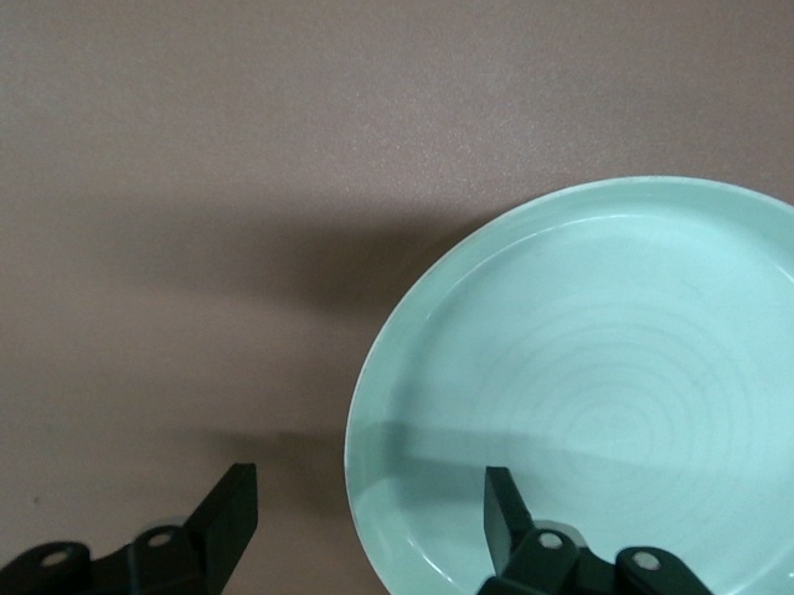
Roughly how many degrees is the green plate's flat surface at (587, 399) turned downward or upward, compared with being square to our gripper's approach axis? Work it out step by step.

Normal (right, down, forward): (-0.05, 0.21, -0.98)
Fingers: (0.01, -0.08, 1.00)
Result: Down by 8 degrees

